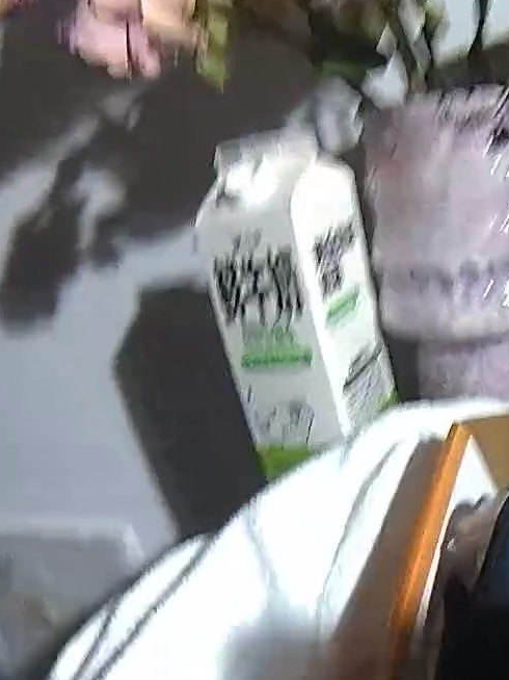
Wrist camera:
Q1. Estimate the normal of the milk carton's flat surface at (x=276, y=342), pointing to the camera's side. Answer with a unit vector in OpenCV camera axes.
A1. x=-0.50, y=0.38, z=-0.78

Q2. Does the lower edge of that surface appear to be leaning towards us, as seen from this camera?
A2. no

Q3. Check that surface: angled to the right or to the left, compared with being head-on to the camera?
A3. left

